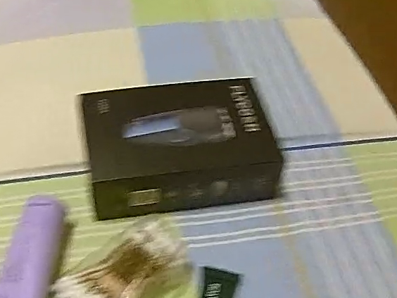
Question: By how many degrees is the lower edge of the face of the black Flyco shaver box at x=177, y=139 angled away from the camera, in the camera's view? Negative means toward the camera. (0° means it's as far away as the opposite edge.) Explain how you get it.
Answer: Normal (right, down, forward): (0.10, -0.63, -0.77)
Result: -40

